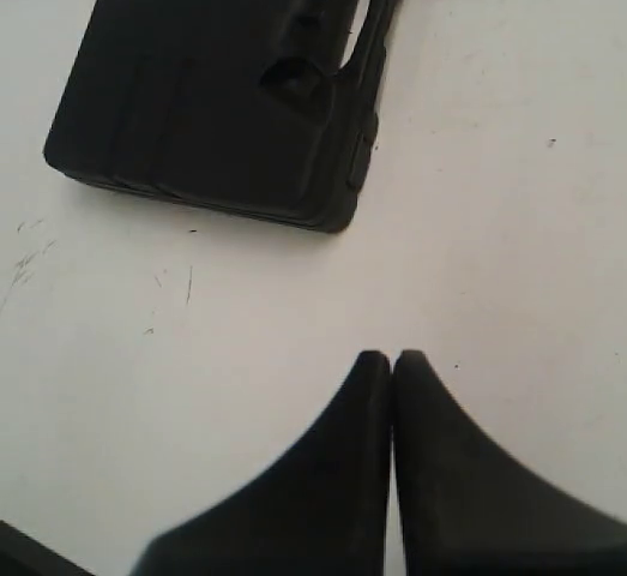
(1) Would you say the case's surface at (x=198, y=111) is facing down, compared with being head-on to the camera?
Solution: No
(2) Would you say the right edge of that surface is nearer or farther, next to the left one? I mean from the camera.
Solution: Nearer
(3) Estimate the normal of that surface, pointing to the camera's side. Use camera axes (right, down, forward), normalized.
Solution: x=-0.47, y=-0.10, z=-0.87
